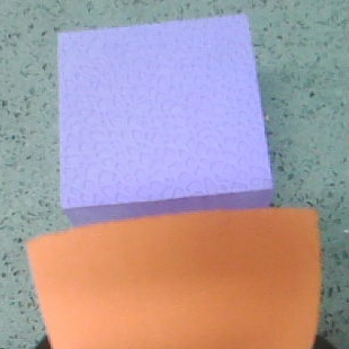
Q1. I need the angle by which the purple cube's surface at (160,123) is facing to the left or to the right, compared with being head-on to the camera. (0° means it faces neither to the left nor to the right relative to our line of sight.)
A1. 7° left.

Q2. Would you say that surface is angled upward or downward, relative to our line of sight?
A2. Up.

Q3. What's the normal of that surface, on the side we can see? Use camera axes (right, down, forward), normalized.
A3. [-0.08, -0.46, -0.88]

